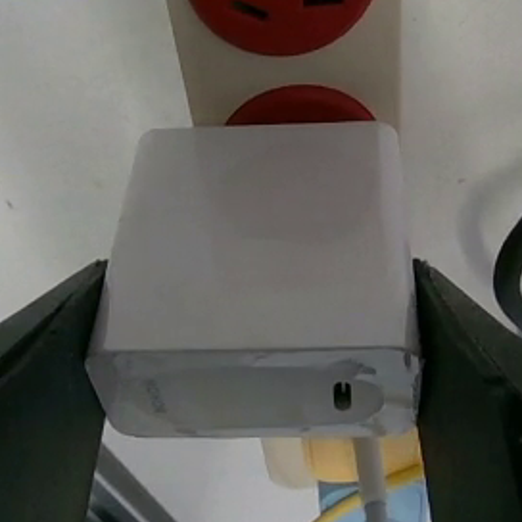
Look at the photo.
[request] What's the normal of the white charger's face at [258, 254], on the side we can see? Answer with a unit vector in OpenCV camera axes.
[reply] [-0.09, -0.62, -0.78]
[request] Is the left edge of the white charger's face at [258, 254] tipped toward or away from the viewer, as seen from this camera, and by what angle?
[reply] away by 7 degrees
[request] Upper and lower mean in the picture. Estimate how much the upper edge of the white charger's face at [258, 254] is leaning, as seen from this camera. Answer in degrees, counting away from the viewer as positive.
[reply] 39
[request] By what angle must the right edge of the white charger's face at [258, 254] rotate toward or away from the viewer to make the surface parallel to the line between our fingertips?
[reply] turn it away from the viewer by 3 degrees
